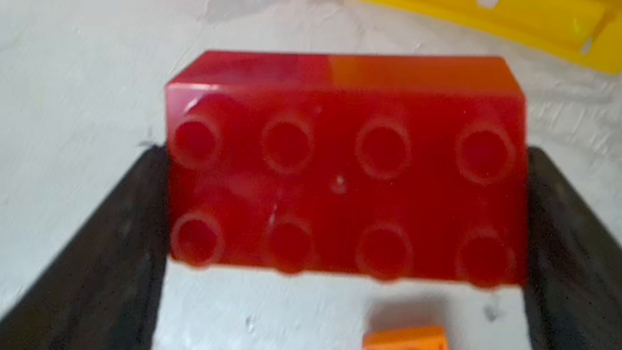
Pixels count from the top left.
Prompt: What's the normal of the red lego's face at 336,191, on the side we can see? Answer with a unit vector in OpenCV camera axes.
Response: (-0.12, 0.48, -0.87)

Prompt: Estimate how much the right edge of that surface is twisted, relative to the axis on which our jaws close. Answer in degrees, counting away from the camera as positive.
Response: -5

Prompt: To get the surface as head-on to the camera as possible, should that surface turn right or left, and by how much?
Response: Turn it 5 degrees right

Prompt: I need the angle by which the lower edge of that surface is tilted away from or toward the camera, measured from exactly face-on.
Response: 30 degrees away from the camera

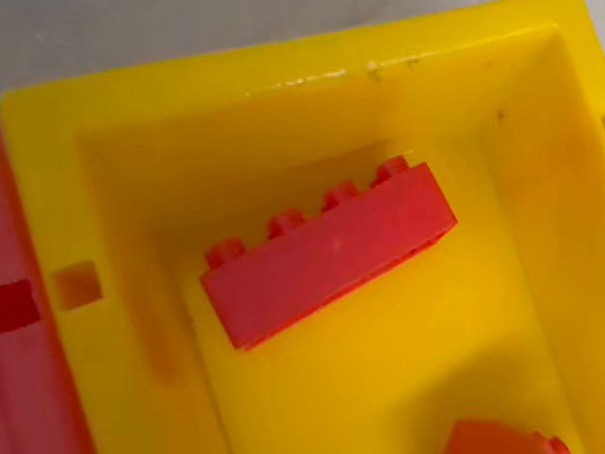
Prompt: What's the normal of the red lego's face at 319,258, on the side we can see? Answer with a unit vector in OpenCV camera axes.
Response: (-0.01, -0.21, -0.98)

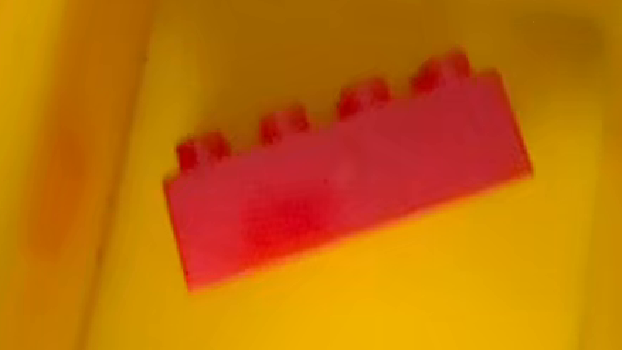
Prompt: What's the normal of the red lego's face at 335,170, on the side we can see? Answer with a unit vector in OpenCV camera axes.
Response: (0.10, 0.09, -0.99)

